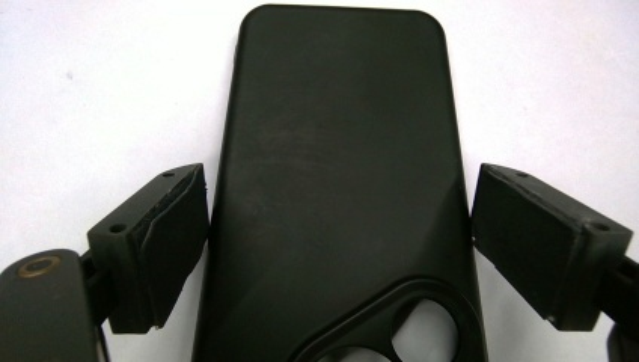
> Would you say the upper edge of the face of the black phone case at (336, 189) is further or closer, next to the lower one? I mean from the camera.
further
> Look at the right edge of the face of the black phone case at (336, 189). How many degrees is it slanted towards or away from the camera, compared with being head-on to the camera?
5° away
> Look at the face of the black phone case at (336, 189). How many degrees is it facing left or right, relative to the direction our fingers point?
3° right
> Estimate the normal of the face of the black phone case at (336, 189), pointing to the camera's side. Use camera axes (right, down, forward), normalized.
(0.04, -0.33, -0.94)
